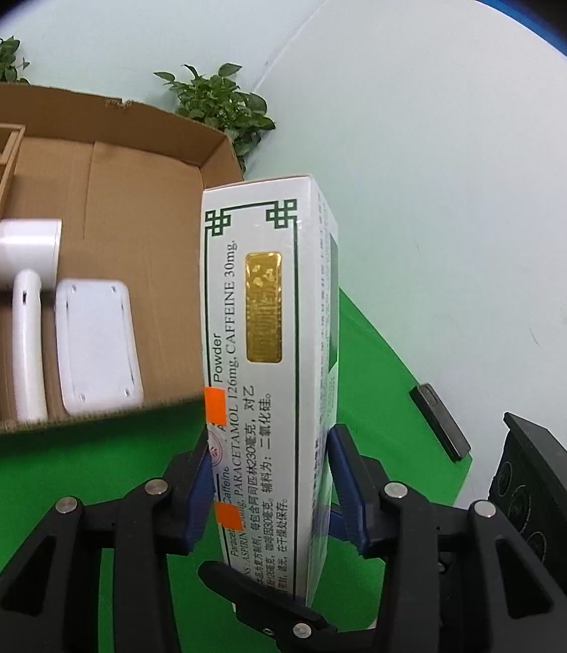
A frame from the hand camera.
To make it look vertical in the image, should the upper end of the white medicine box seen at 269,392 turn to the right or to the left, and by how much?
turn it 2° to the right
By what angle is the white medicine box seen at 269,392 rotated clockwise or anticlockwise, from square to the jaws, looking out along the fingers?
2° anticlockwise
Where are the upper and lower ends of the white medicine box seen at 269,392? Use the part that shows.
265,175 and 277,606
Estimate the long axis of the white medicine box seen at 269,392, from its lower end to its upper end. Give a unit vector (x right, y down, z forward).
[-0.02, -1.00, -0.07]
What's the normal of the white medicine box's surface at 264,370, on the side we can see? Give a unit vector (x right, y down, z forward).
[-0.23, 0.07, -0.97]
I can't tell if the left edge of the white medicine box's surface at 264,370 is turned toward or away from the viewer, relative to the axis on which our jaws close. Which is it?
away from the viewer
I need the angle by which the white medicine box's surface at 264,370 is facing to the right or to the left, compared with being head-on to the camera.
17° to the left
